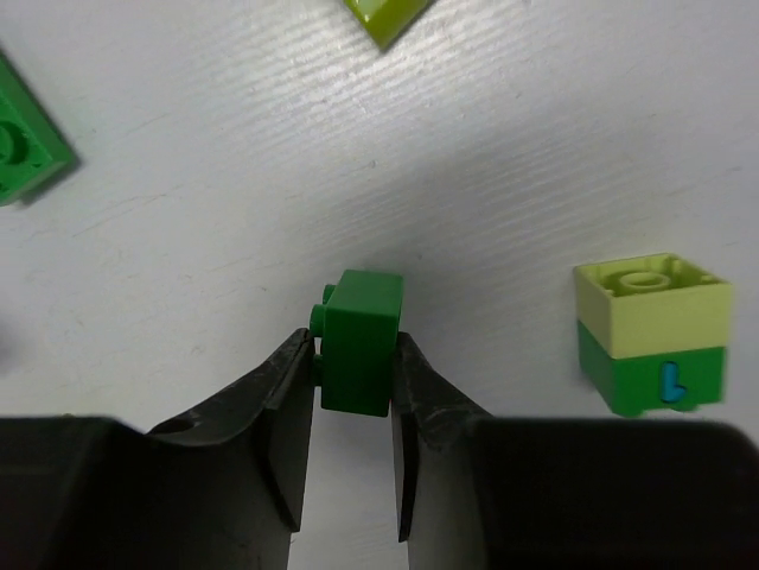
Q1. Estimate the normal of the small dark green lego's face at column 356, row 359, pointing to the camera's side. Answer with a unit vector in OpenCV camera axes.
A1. (-0.07, 0.31, -0.95)

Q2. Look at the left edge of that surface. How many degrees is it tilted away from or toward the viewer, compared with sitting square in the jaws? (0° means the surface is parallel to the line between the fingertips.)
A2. 5° away

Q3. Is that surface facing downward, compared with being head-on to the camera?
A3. Yep

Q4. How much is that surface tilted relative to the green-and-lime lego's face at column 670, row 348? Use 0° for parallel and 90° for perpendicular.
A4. 1°

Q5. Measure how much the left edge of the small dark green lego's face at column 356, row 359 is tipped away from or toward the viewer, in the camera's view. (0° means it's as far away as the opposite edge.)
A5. 8° away

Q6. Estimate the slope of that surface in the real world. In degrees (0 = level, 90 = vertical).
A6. 1°

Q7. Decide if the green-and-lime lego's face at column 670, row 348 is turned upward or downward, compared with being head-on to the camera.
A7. Down

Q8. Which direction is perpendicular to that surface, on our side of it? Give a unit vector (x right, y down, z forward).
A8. (-0.08, 0.33, -0.94)

